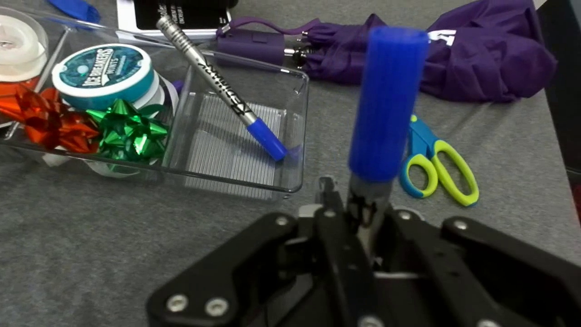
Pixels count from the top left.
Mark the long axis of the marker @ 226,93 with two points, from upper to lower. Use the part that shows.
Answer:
160,18 and 283,157
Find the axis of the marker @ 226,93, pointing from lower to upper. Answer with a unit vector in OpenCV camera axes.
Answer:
x=-0.64, y=-0.73, z=-0.24
